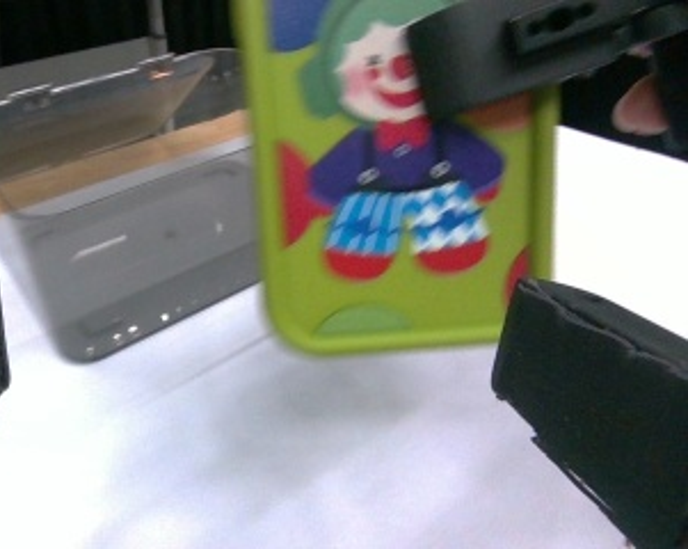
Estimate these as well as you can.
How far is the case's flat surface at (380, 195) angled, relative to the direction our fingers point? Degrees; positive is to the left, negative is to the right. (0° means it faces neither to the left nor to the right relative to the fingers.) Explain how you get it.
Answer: Normal (right, down, forward): x=0.21, y=0.19, z=-0.96
Fingers: x=-0.26, y=-0.30, z=0.92
Result: 4
